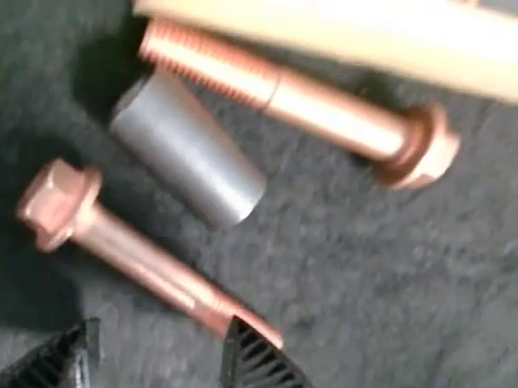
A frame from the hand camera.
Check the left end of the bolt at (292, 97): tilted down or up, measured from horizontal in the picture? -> up
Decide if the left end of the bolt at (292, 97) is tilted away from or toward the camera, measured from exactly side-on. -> toward
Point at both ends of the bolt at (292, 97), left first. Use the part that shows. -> (145, 33) and (449, 164)
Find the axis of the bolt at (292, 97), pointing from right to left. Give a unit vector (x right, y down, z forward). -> (-0.87, -0.35, -0.34)
